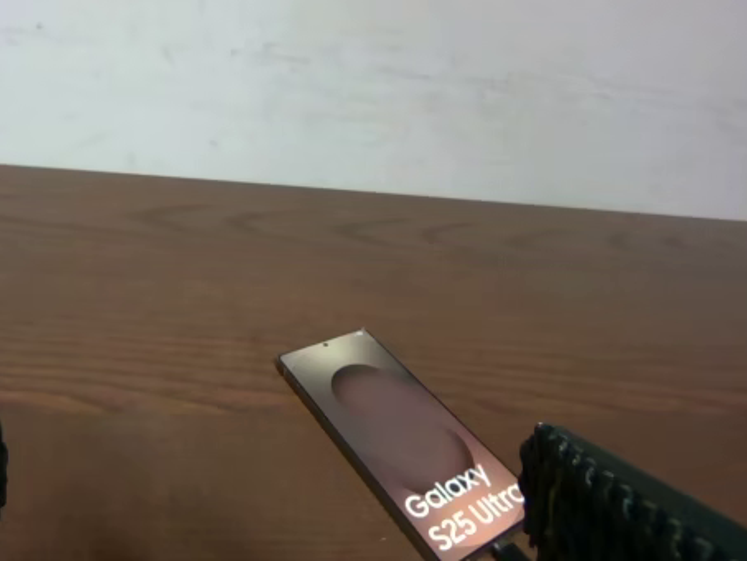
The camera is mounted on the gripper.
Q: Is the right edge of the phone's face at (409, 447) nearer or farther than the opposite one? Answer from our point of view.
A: farther
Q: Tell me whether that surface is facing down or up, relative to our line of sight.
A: up
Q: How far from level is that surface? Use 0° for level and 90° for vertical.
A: 2 degrees
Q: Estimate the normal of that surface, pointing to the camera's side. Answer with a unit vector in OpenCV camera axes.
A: (0.20, -0.82, -0.54)
